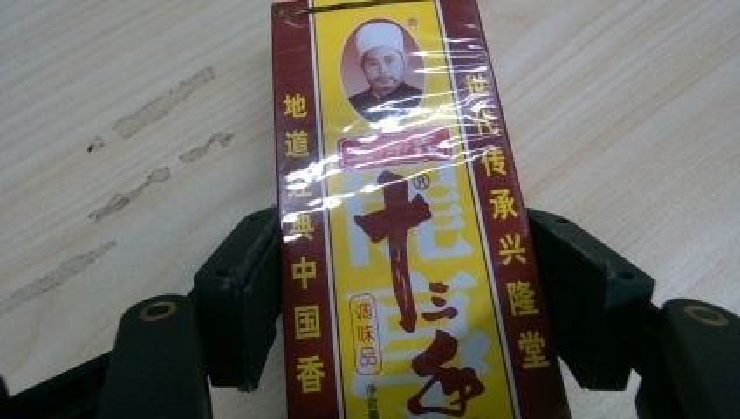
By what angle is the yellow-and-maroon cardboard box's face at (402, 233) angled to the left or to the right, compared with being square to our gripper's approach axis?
Left by 2°.
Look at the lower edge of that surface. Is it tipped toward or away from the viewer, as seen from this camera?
Toward.
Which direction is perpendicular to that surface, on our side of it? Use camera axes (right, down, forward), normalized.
x=-0.03, y=-0.24, z=-0.97
